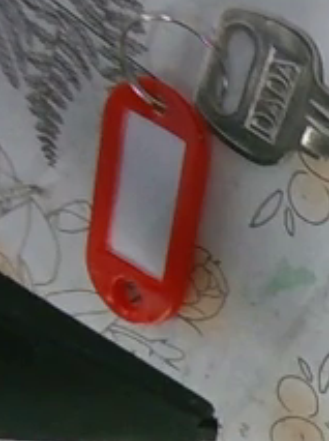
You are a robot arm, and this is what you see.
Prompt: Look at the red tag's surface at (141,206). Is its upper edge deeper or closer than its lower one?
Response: closer

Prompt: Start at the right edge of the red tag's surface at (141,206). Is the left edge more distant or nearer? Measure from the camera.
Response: more distant

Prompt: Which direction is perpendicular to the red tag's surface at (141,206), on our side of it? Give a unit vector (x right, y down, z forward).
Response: (-0.66, 0.13, -0.74)

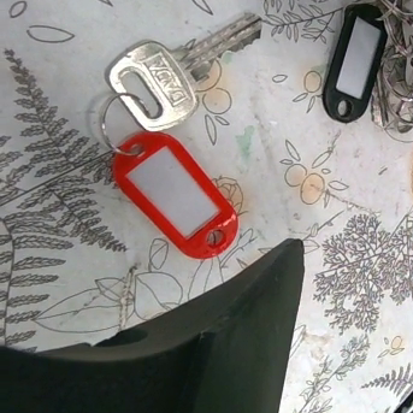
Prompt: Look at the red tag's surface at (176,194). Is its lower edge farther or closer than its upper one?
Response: farther

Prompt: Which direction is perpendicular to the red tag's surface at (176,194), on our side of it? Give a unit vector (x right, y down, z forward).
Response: (0.35, 0.25, -0.90)

